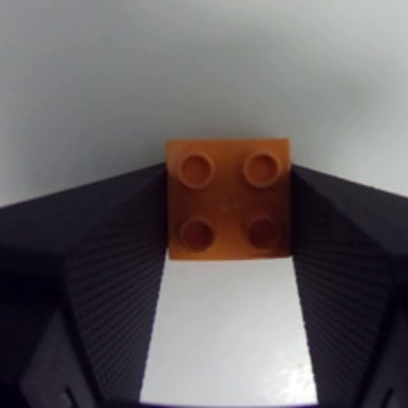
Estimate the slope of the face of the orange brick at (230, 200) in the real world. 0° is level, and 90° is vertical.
3°

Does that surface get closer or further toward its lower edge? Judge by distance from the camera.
Further

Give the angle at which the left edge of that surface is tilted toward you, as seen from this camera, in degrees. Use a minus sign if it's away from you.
-1

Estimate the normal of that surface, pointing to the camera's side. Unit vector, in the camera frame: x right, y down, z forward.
x=-0.08, y=0.16, z=-0.98

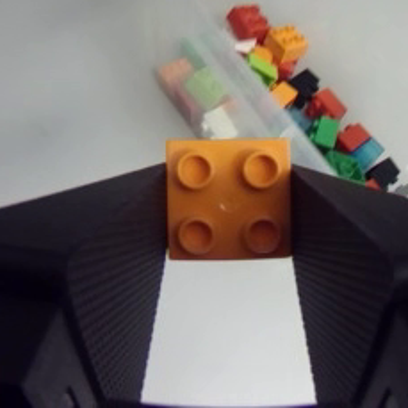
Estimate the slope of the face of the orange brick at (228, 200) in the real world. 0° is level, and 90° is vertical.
24°

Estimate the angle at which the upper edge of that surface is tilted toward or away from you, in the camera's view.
Toward by 1°

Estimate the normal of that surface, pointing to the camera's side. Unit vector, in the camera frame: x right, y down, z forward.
x=-0.05, y=0.03, z=-1.00

